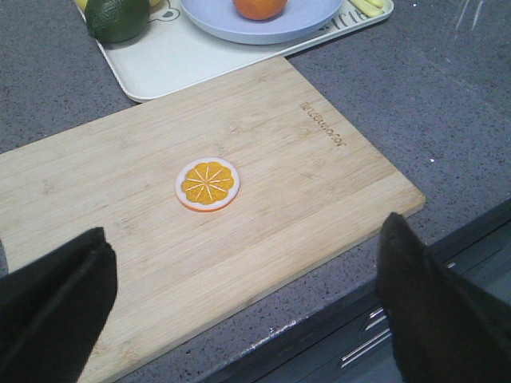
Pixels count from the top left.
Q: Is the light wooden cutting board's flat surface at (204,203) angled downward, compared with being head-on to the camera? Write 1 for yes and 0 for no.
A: 0
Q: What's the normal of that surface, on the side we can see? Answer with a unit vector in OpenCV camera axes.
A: (-0.01, -0.57, -0.82)
